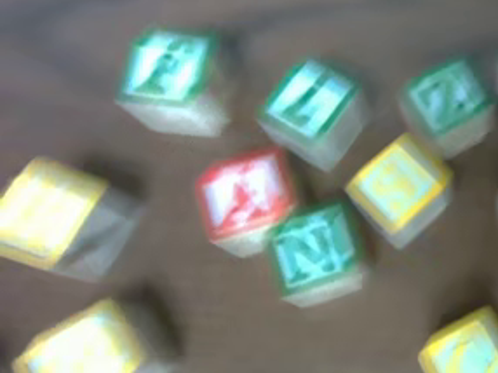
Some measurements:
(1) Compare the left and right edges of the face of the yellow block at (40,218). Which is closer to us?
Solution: the right edge
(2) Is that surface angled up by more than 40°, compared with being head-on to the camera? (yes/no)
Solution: no
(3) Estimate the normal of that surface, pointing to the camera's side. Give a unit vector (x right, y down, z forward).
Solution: x=-0.34, y=-0.29, z=-0.90
